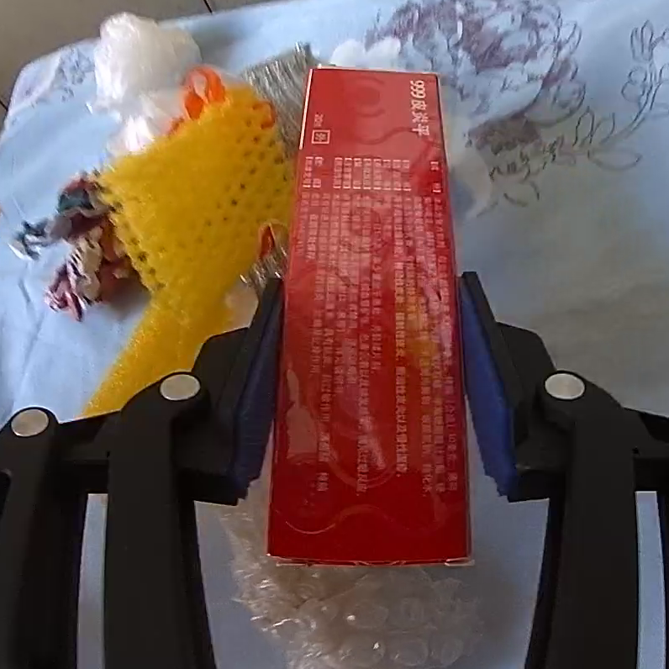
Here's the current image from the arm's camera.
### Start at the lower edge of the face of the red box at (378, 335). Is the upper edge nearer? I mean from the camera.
No

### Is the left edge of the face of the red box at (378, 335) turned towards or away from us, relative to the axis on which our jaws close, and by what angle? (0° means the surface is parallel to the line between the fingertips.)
3 degrees towards

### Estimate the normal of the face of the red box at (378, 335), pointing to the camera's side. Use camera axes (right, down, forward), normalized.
(-0.01, -0.32, -0.95)

